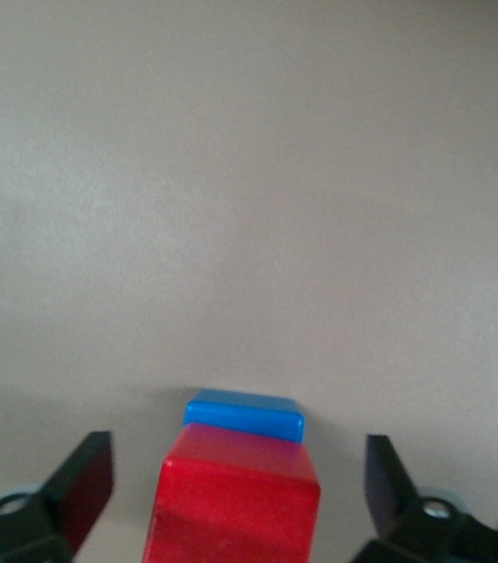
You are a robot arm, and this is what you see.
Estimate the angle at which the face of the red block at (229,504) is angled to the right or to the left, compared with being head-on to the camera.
left by 3°
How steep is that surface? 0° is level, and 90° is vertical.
1°
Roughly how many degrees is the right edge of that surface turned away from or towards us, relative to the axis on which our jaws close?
away by 2°
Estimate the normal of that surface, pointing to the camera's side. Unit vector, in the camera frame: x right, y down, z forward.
x=-0.01, y=-0.10, z=-1.00
